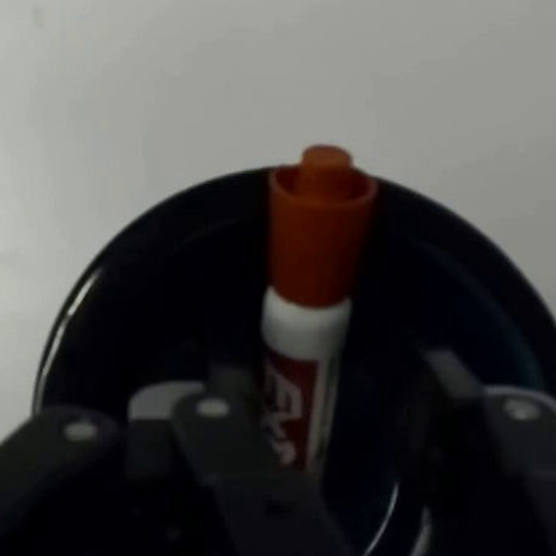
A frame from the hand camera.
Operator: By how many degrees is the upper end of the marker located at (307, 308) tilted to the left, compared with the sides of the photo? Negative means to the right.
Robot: -6
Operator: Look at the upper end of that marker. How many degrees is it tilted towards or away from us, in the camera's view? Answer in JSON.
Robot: {"direction": "towards", "degrees": 35}
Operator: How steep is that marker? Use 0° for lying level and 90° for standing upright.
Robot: 46 degrees
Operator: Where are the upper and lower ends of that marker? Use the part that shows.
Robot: (324, 145) and (289, 473)
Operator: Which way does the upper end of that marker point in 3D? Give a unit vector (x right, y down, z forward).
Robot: x=0.07, y=-0.85, z=-0.53
